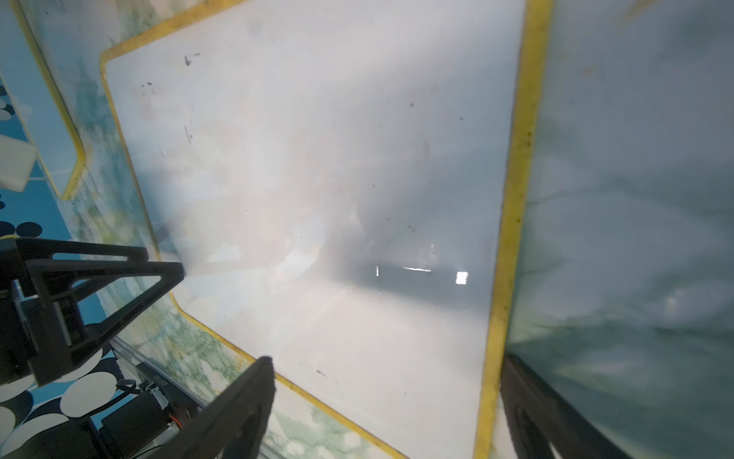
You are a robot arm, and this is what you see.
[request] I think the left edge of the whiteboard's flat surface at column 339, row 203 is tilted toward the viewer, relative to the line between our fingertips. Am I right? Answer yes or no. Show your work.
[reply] Normal (right, down, forward): [-0.51, 0.30, -0.81]
Line between the fingertips: [1.00, 0.01, -0.04]
Result: no
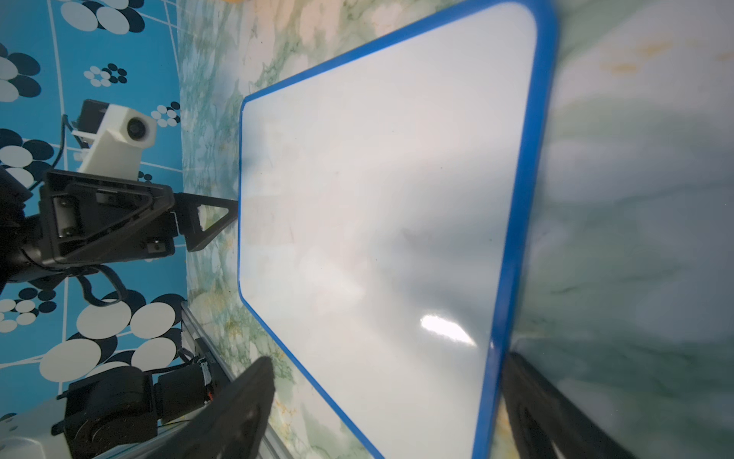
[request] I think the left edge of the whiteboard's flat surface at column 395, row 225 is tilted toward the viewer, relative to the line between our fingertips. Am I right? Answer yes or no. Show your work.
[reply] Normal (right, down, forward): [-0.72, 0.05, -0.70]
Line between the fingertips: [1.00, 0.01, -0.05]
Result: no
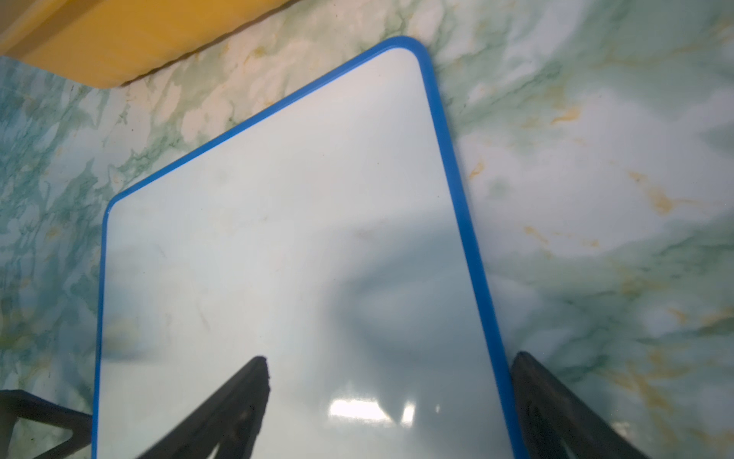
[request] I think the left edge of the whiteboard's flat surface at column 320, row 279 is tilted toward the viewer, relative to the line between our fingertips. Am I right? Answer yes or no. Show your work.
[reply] Normal (right, down, forward): [-0.41, -0.12, -0.91]
Line between the fingertips: [1.00, 0.01, -0.05]
Result: no
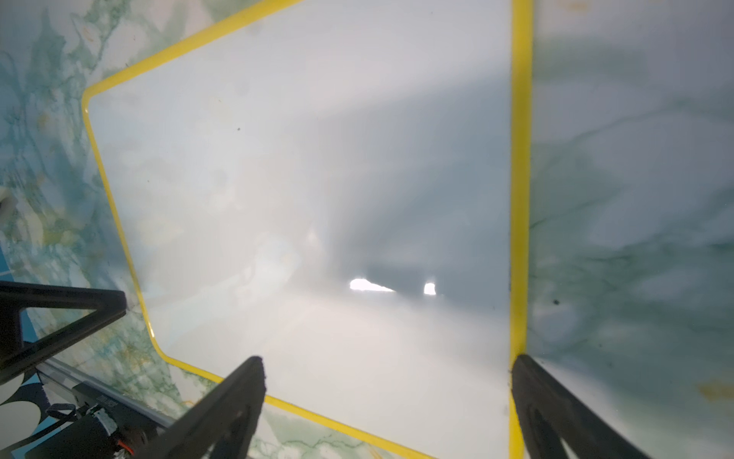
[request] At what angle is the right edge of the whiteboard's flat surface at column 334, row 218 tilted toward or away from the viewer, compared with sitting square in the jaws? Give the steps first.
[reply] Normal (right, down, forward): [-0.42, 0.24, -0.87]
Line between the fingertips: [1.00, 0.01, -0.05]
Result: toward by 22°
